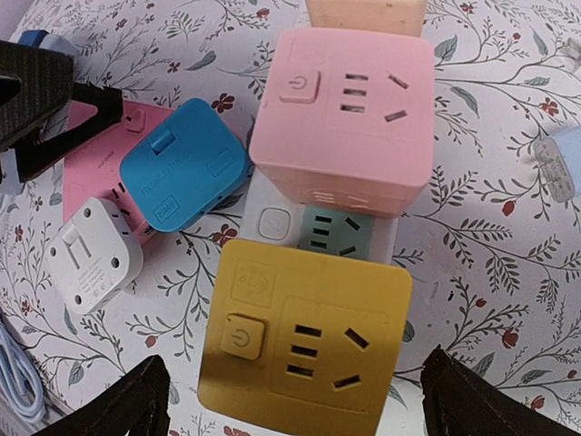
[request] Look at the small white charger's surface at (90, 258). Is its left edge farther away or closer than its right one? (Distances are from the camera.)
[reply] Farther away
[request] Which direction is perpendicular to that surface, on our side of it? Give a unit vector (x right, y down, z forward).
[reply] (-0.07, -0.07, -1.00)
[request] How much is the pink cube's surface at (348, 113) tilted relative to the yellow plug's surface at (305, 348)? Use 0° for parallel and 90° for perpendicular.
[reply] 2 deg
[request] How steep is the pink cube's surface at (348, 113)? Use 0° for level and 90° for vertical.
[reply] 1 deg
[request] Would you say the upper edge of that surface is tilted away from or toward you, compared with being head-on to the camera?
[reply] Away
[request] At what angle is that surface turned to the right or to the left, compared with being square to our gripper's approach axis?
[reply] Left by 11 deg
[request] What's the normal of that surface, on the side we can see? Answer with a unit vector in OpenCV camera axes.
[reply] (-0.18, -0.17, -0.97)
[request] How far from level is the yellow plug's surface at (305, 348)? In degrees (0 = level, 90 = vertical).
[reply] 2 deg
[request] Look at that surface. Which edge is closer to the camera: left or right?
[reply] Right
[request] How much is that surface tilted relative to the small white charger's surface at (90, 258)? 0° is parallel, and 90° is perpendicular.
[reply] 11 deg
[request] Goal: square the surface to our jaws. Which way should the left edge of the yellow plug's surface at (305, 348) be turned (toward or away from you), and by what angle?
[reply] Turn it toward me by 11 deg
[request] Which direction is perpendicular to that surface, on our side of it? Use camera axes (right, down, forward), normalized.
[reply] (-0.20, -0.21, -0.96)
